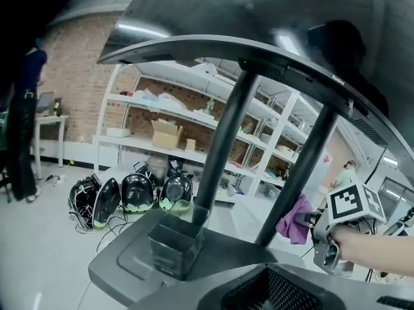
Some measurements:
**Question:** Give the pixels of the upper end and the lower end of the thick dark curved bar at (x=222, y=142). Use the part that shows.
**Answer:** (x=254, y=73) and (x=202, y=208)

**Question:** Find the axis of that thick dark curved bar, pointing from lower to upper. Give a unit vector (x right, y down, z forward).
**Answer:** (0.30, -0.94, -0.13)

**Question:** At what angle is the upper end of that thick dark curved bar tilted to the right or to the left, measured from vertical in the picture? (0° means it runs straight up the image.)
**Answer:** 21° right

